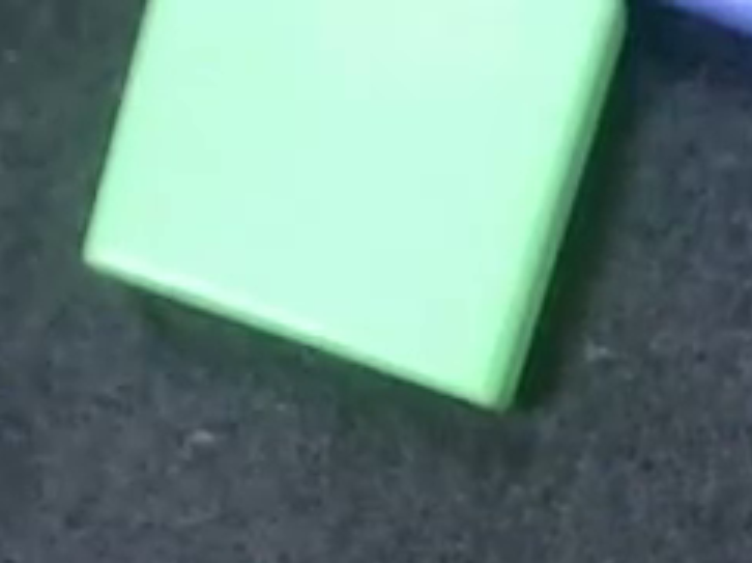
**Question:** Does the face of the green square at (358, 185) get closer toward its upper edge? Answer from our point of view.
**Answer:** No

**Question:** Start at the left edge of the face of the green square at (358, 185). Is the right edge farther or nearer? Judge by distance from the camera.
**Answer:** Nearer

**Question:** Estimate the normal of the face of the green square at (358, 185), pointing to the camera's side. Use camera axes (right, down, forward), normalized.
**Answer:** x=-0.21, y=-0.15, z=-0.97

